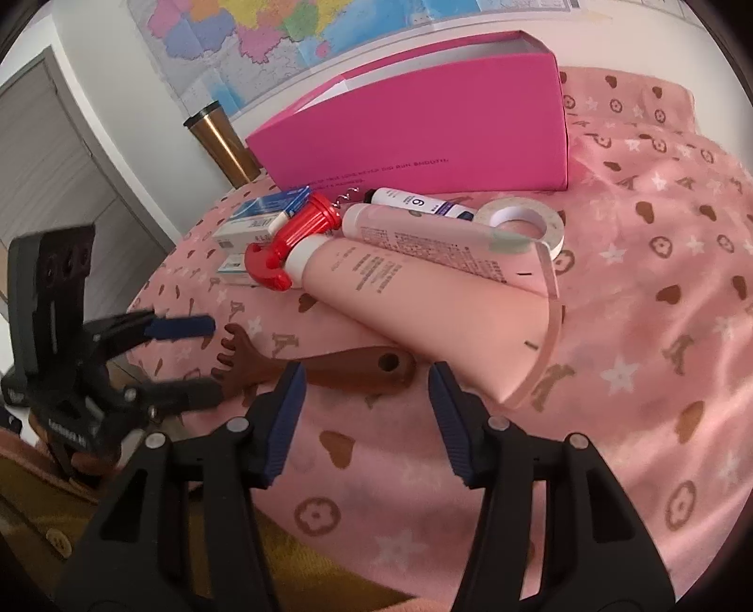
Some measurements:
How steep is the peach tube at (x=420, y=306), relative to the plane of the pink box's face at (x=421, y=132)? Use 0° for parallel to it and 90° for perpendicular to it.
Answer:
14°
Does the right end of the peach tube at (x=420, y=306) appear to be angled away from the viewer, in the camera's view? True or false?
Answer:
false
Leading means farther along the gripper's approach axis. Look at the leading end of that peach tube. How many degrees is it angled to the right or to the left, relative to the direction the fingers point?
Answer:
to the left by 53°
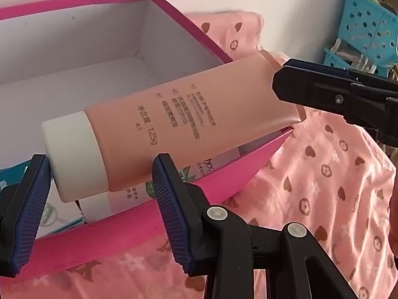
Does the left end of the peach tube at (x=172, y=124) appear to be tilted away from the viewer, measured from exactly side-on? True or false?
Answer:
false
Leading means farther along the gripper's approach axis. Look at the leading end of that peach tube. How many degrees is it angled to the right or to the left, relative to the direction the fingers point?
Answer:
to the right by 72°
